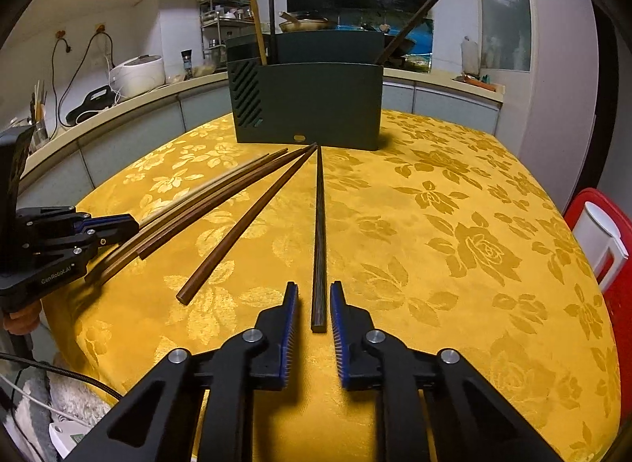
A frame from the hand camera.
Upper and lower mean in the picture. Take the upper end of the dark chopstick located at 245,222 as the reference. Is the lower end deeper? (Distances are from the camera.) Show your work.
Ends: lower 180,302; upper 316,146
Axis, upper to lower (right, down, forward): [-0.30, 0.59, -0.75]
Result: No
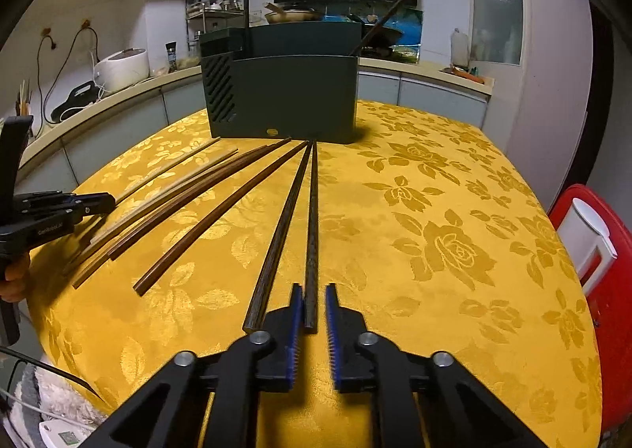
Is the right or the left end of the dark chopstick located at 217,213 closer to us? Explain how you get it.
Ends: left 136,292; right 307,141
Axis, right to left (right, down, forward): [-0.41, 0.58, -0.70]
Result: The left end
